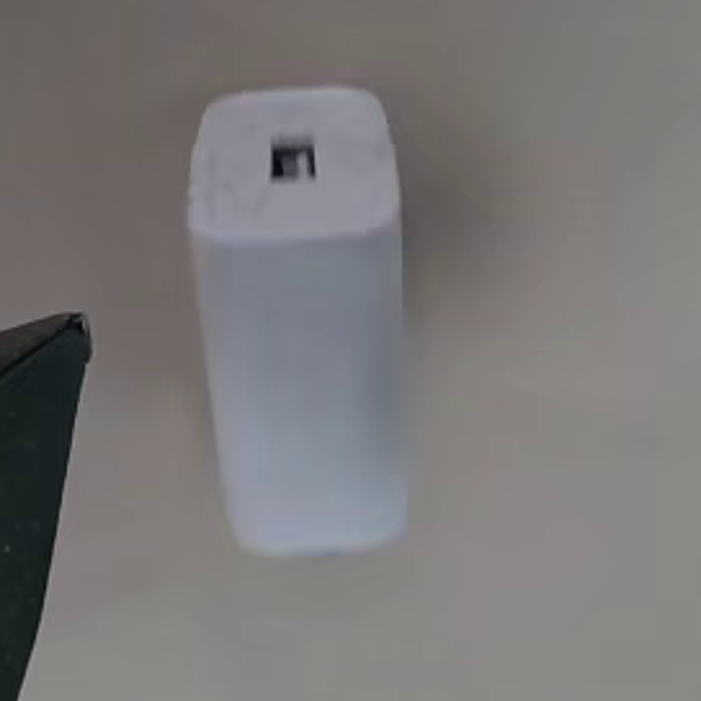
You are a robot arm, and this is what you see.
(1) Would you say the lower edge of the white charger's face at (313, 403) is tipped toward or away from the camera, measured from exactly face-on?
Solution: Away.
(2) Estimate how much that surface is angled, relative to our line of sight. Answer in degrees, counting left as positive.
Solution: -2
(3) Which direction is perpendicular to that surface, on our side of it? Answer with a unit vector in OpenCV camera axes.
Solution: [0.06, 0.60, -0.80]
